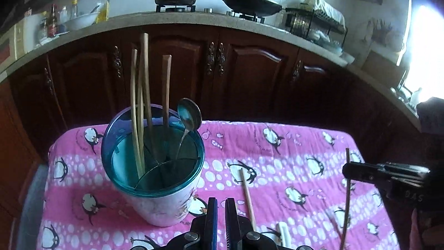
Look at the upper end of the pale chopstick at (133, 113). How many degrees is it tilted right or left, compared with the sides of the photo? 3 deg left
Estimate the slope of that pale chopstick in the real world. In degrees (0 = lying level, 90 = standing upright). 56 deg
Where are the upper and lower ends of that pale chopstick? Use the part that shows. (134, 49) and (140, 178)
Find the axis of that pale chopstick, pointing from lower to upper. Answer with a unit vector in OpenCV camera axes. (-0.02, -1.00, -0.05)
